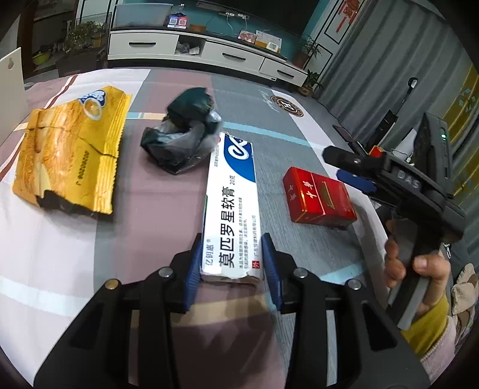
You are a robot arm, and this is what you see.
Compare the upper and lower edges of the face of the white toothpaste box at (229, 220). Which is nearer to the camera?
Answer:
the lower edge
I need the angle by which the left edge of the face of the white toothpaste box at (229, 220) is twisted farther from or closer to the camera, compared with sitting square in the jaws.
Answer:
16° closer to the camera
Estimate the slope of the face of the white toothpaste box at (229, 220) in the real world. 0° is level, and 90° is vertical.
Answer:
2°
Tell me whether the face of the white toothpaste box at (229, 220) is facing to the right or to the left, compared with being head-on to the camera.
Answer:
to the right
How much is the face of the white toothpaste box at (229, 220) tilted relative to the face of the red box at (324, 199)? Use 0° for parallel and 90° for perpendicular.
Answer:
2°
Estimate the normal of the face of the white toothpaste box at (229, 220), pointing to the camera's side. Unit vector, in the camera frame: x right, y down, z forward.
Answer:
x=0.32, y=-0.57, z=-0.76
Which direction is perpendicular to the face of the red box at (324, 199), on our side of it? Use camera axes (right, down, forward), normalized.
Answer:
x=0.35, y=-0.55, z=-0.76
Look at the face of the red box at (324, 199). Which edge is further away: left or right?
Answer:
the right edge
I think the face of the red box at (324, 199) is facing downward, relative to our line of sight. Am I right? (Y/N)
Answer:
N
